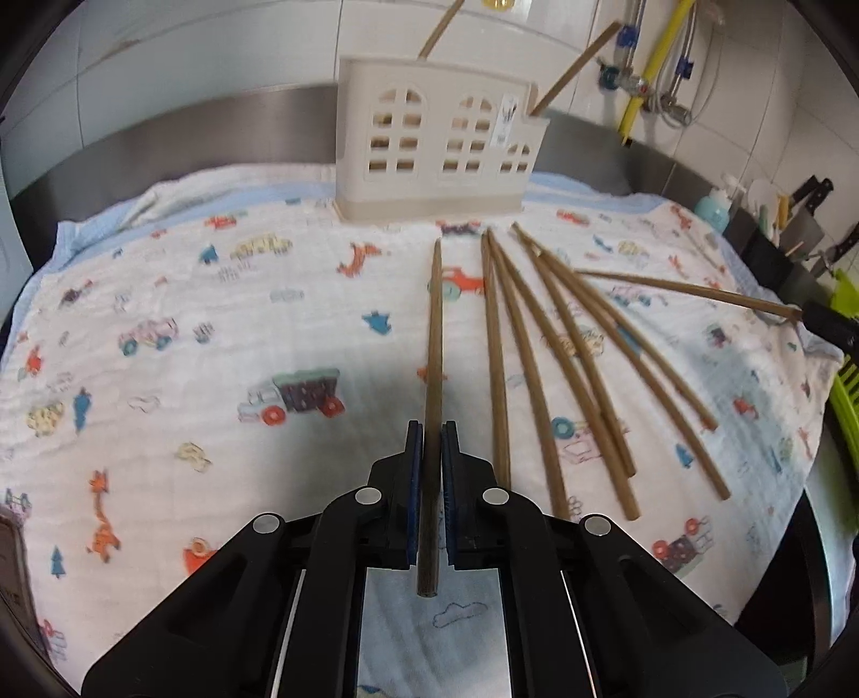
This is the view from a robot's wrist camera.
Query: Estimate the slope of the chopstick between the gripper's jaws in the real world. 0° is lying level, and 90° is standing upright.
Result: 6 degrees.
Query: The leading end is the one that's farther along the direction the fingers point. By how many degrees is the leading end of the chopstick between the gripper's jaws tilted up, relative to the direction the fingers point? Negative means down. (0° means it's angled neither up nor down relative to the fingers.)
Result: 28
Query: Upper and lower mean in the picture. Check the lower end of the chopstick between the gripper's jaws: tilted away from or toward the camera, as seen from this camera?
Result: Toward.
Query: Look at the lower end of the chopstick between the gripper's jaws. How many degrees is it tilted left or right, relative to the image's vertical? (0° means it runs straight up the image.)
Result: 1 degree left.
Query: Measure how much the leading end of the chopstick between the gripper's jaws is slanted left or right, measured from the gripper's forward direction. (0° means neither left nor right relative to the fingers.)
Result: 2 degrees right.
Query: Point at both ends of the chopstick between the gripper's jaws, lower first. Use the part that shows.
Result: [428, 596] and [436, 239]
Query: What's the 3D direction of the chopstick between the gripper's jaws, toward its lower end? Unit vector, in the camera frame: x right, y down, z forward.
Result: (-0.03, 0.69, -0.72)
